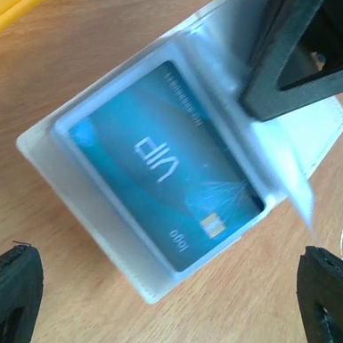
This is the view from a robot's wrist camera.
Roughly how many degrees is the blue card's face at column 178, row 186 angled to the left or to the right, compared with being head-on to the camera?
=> right by 5°
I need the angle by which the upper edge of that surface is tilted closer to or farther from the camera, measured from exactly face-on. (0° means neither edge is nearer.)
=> closer by 8°
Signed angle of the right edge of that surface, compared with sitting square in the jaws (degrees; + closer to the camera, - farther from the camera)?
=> -4
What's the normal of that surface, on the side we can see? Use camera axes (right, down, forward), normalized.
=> (0.07, 0.10, -0.99)
